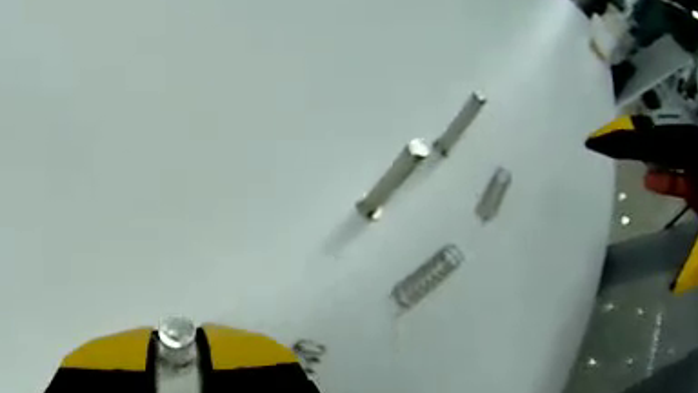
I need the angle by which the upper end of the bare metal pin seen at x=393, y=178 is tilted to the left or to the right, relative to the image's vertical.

To the right by 39 degrees.

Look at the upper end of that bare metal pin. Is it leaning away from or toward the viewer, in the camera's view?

Toward the viewer.

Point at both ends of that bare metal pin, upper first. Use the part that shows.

x=422, y=141 and x=362, y=215

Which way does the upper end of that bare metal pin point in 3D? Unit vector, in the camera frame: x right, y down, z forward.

(0.42, -0.53, -0.74)

